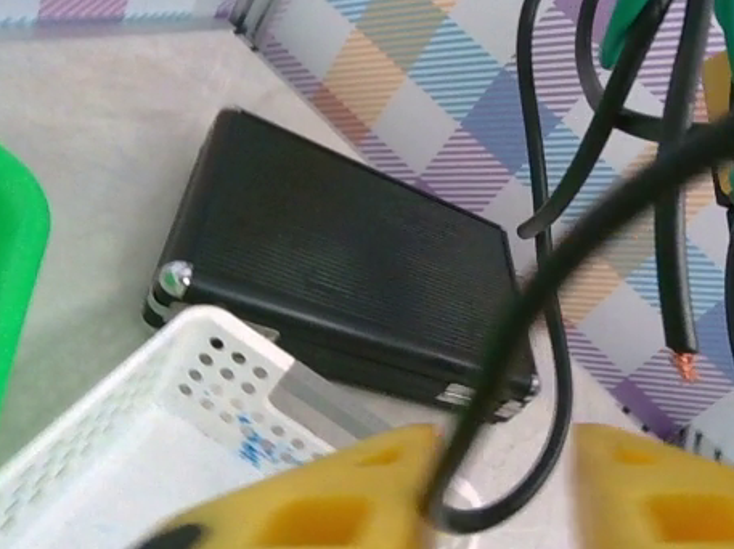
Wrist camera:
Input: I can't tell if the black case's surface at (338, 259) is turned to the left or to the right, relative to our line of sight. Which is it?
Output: right
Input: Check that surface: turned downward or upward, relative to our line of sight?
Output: up
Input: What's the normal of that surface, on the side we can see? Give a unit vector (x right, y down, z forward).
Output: [0.47, -0.61, -0.65]
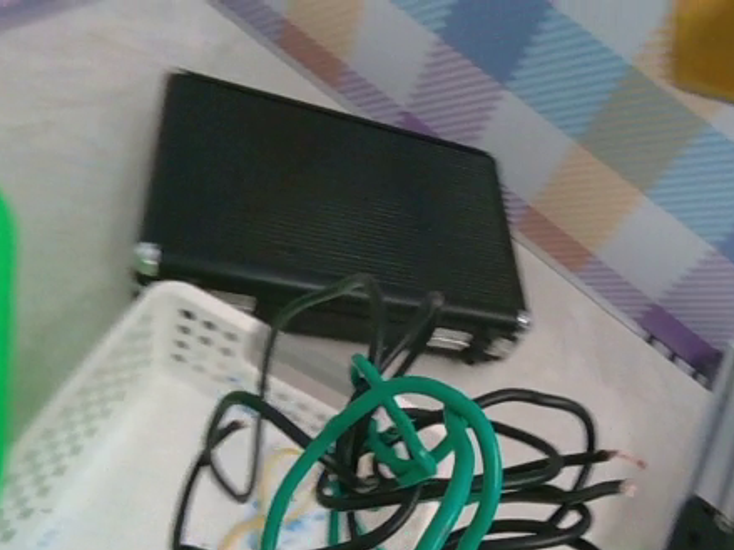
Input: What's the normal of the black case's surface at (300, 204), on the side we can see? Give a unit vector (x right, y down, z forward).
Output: [0.31, -0.62, -0.72]
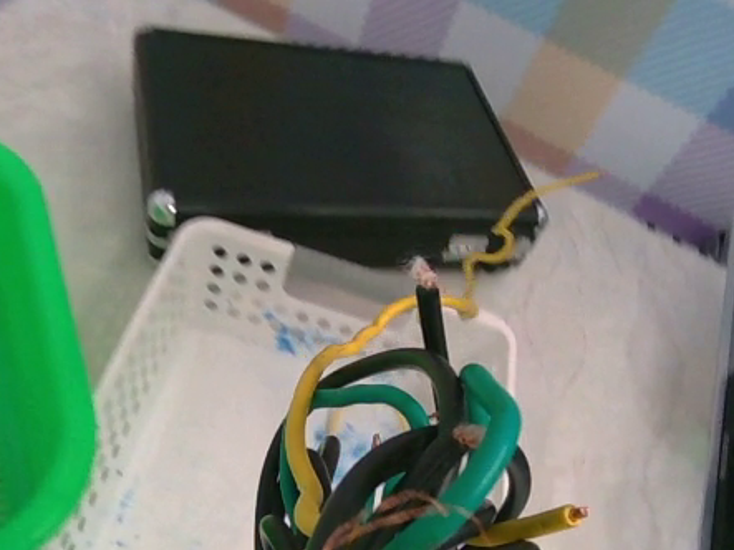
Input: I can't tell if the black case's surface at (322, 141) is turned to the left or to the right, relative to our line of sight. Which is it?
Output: right
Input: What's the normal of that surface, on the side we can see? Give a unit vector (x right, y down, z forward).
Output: [0.28, -0.65, -0.70]
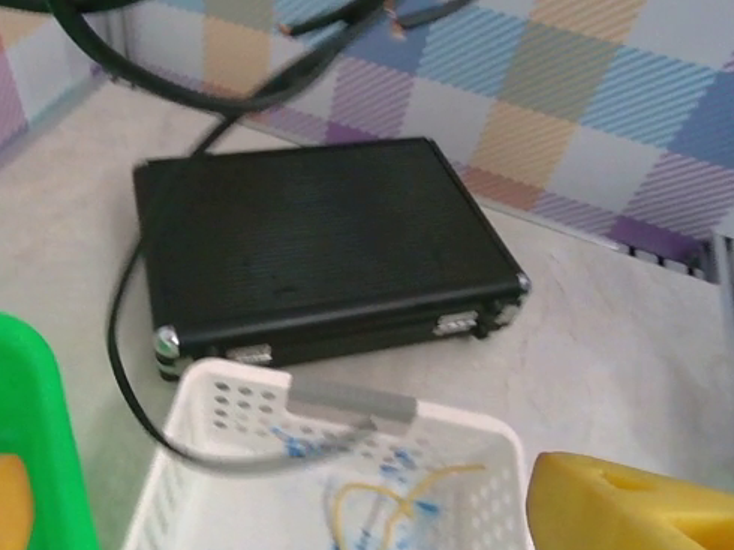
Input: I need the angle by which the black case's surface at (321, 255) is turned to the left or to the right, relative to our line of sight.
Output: 11° right
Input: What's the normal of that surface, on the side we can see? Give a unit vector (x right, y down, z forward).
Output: [0.20, -0.64, -0.74]
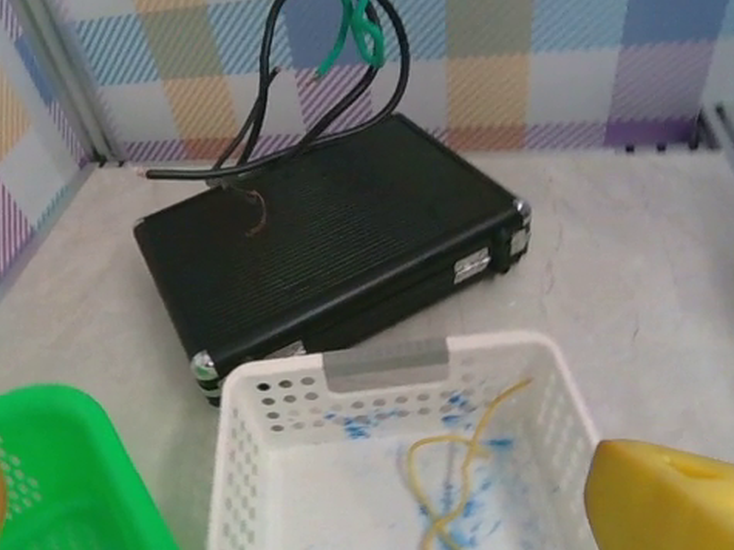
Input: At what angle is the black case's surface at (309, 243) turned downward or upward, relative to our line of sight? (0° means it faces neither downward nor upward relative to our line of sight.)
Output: 47° up
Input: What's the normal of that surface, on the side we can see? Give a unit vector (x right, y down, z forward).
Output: [-0.09, -0.69, -0.72]
